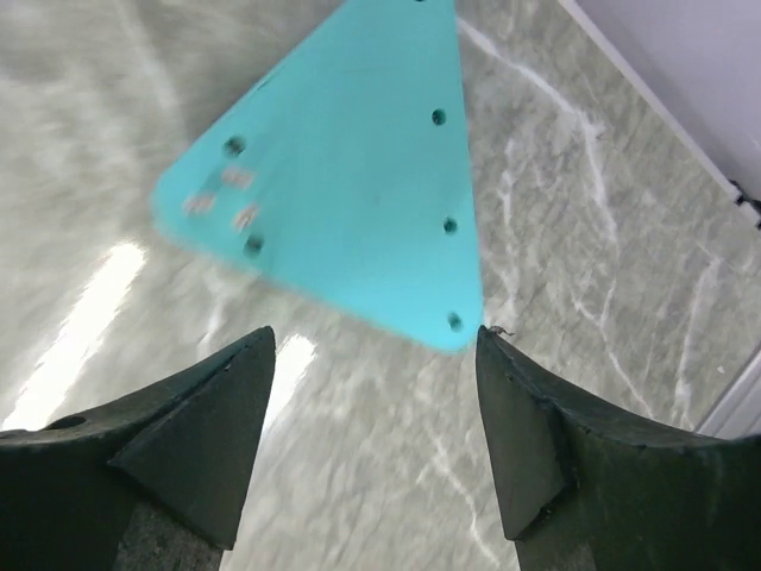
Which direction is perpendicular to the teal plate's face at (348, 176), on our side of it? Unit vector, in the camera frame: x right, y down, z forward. [0.32, 0.24, -0.92]
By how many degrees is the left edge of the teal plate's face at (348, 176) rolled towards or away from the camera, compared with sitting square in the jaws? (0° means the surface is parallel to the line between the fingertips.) towards the camera by 20°
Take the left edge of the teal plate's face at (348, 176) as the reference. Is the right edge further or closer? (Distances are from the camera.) further
